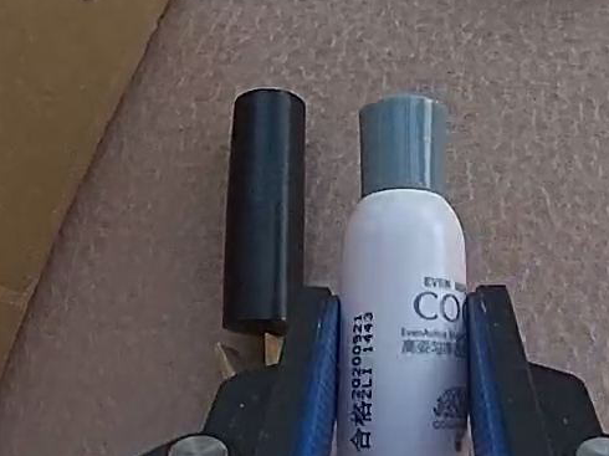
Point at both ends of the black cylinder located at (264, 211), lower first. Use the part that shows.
(260, 334) and (270, 89)
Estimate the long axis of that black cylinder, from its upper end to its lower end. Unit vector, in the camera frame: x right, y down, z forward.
[-0.02, 0.95, -0.32]
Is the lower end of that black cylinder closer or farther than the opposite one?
Closer.
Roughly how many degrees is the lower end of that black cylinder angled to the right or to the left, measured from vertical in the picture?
2 degrees left.
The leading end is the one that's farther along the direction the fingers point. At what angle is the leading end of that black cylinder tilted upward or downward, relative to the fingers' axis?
48 degrees up.
